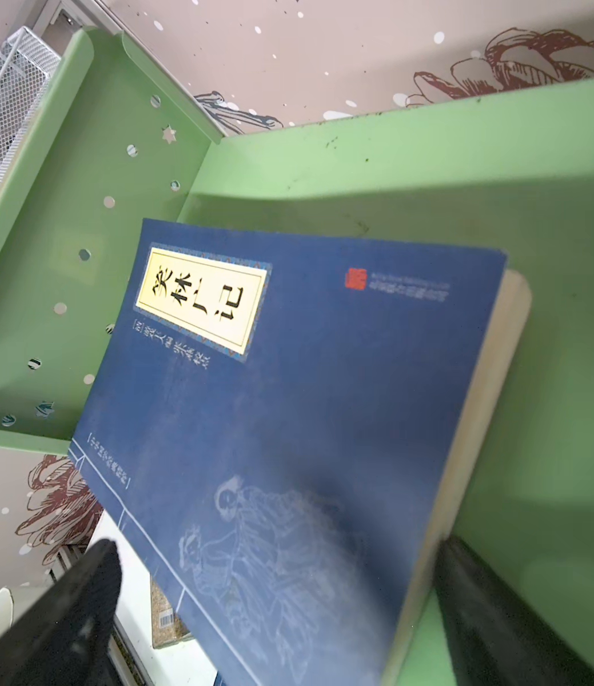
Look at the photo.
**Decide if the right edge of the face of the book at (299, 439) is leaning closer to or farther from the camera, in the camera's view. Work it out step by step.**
Normal (right, down, forward): [-0.63, -0.21, -0.75]
Result: Closer

